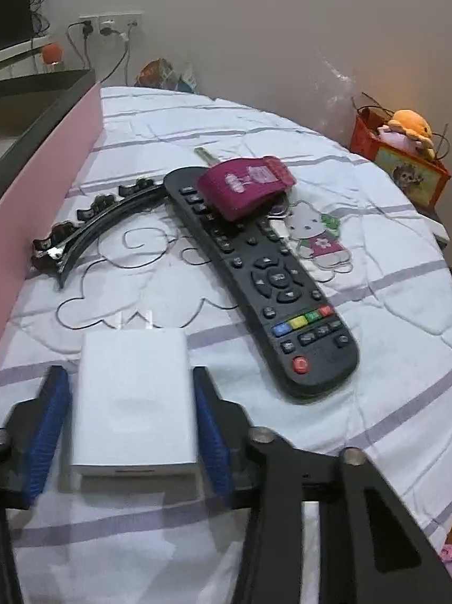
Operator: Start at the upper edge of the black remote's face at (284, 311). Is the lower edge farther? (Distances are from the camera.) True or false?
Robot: False.
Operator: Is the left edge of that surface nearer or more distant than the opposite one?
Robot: Nearer.
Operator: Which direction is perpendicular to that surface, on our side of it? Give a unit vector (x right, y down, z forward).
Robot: x=0.20, y=-0.57, z=-0.79
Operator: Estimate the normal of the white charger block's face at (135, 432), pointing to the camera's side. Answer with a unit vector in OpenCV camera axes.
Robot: x=0.19, y=-0.63, z=-0.75
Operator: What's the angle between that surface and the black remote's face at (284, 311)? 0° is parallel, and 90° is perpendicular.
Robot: 4 degrees.
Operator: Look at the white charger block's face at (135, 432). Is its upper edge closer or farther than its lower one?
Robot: Farther.
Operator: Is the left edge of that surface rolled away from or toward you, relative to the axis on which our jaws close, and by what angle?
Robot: Away by 3 degrees.
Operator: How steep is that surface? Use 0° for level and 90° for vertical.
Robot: 2 degrees.
